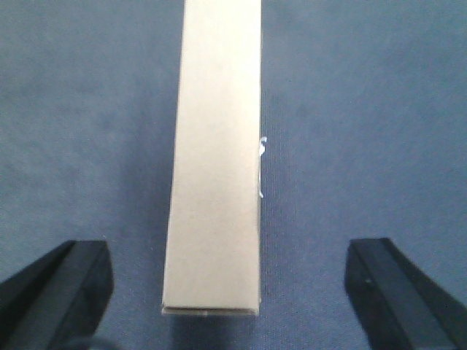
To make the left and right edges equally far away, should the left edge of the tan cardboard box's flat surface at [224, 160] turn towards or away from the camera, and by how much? turn it 6° towards the camera
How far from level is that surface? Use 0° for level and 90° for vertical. 4°
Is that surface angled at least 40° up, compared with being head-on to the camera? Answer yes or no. no
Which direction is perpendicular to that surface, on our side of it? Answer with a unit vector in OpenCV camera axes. x=-0.07, y=-0.27, z=-0.96
